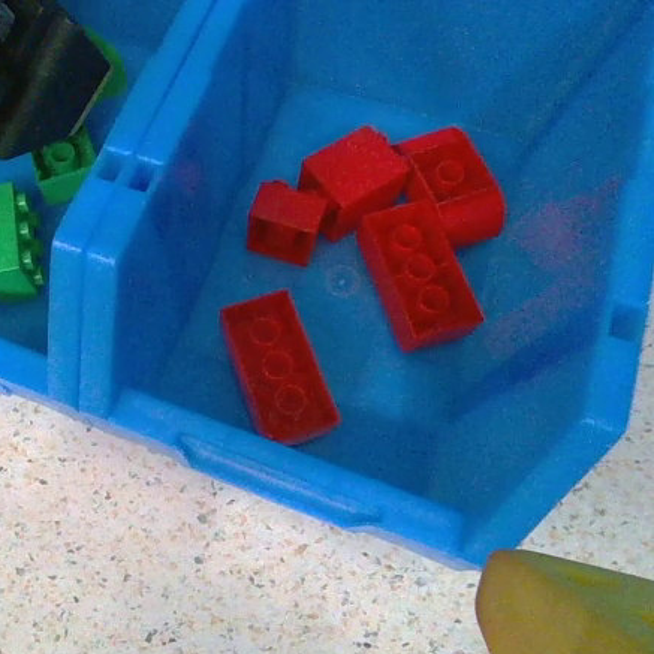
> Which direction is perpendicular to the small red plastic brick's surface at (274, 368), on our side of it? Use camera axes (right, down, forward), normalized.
[0.13, -0.37, -0.92]
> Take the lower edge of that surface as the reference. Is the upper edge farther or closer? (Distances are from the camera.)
farther
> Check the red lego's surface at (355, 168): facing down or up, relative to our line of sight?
up
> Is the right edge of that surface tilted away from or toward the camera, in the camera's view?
away from the camera
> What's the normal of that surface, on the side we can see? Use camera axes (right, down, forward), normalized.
[0.14, -0.36, -0.92]
